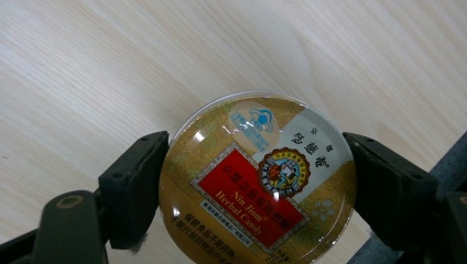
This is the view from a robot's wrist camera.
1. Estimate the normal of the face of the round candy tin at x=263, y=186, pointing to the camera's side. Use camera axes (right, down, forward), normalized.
(0.05, 0.18, -0.98)
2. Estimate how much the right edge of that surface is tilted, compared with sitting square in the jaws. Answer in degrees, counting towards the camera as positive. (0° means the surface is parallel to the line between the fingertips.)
-3
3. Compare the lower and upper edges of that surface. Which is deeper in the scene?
the lower edge
